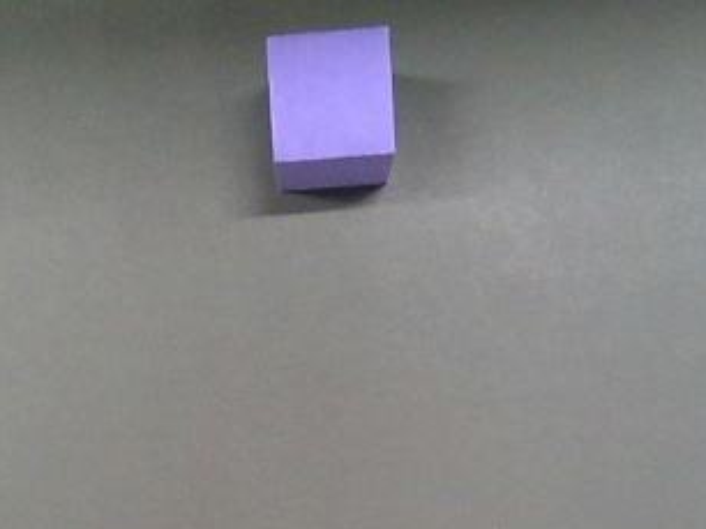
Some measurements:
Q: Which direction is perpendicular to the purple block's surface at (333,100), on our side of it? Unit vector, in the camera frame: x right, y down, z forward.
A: x=0.04, y=-0.15, z=-0.99
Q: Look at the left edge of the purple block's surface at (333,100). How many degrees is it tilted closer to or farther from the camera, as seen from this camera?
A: 1 deg closer
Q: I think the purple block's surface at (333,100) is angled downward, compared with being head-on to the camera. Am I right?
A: no
